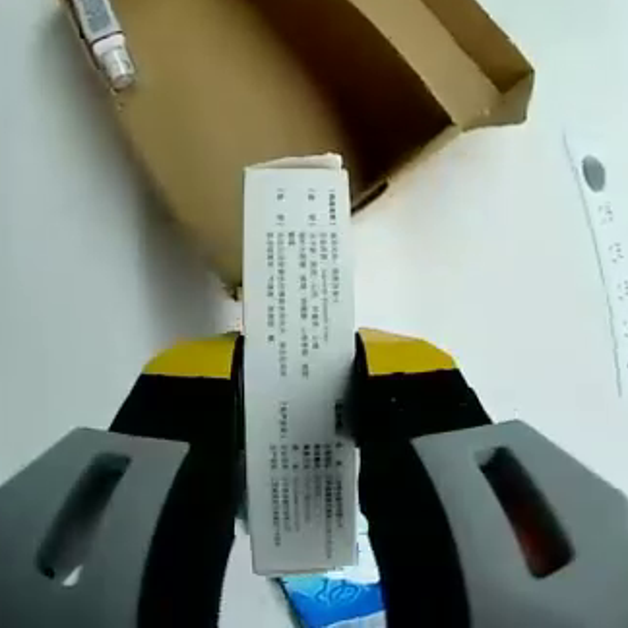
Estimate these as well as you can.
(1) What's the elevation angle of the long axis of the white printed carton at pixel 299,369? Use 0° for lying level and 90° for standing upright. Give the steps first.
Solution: Ends: upper 292,154; lower 306,576
Axis, lower to upper (right, down, forward): [-0.04, -1.00, 0.01]
Up: [0.20, 0.01, -0.98]
Result: 1°
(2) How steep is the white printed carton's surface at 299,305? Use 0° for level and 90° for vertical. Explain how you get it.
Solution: Normal (right, down, forward): [0.09, -0.03, -1.00]
Up: [0.20, 0.01, -0.98]
Result: 7°
